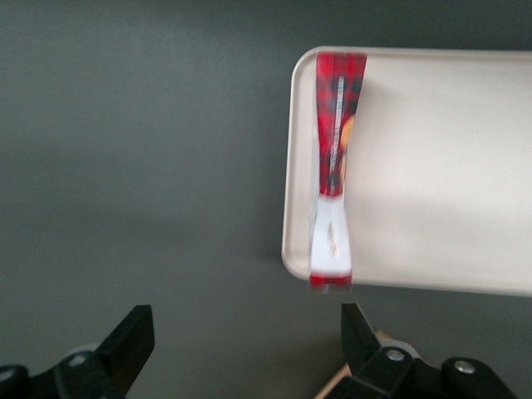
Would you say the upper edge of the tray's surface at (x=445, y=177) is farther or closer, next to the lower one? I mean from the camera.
closer

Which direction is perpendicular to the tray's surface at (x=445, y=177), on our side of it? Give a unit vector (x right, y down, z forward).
[-0.09, 0.21, -0.97]

